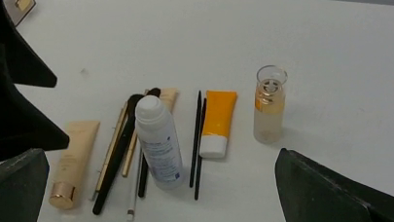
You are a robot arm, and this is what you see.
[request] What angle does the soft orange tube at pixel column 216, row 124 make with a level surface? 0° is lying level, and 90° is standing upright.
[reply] 5 deg
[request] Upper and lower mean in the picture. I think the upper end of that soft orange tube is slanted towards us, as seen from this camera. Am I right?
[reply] no
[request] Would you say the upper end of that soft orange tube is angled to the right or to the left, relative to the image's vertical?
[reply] right
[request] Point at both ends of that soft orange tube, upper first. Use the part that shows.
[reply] column 222, row 89 and column 210, row 158
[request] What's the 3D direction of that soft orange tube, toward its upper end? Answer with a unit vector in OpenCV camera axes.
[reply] [0.16, -0.74, 0.65]
